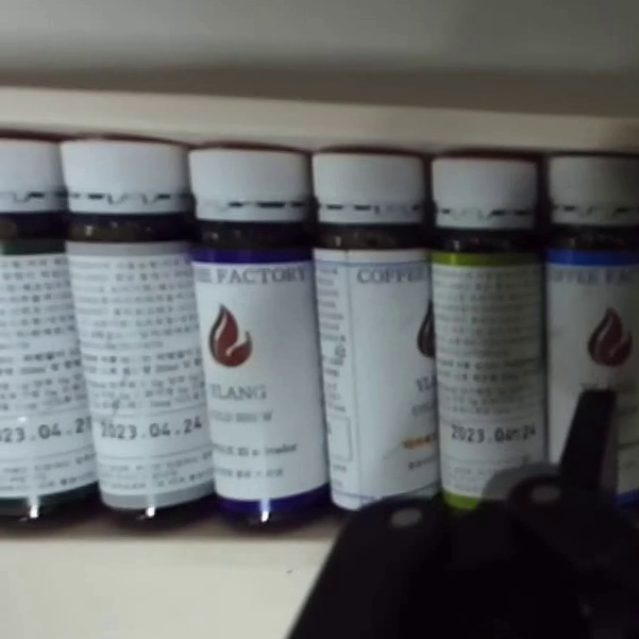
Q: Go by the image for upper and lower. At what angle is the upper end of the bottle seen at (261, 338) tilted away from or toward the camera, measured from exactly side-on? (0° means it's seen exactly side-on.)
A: toward by 10°
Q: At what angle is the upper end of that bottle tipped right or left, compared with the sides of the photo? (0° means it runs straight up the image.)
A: left by 4°
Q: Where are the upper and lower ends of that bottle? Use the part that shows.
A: (246, 147) and (275, 525)
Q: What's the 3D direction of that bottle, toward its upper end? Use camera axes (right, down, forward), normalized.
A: [-0.05, -0.99, -0.15]
